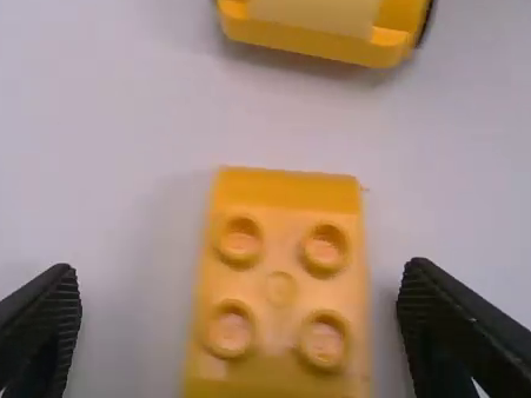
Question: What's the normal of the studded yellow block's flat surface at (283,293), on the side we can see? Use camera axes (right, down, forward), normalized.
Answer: x=0.02, y=-0.36, z=-0.93

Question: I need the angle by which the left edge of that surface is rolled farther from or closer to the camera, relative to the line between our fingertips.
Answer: 1° farther

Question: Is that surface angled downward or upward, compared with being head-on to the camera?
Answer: up

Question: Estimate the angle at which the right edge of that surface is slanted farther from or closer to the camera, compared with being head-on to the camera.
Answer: 3° farther

